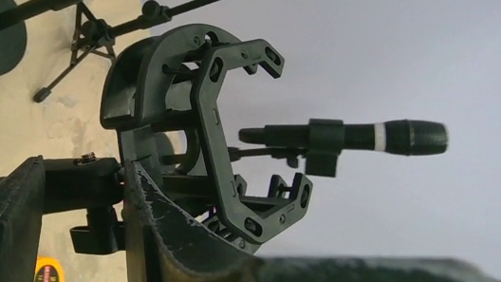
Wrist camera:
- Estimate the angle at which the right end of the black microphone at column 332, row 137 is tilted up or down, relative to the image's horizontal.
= 0 degrees
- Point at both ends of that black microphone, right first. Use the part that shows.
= column 447, row 136 and column 239, row 137
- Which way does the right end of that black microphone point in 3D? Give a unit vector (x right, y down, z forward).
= (0.98, -0.01, -0.20)
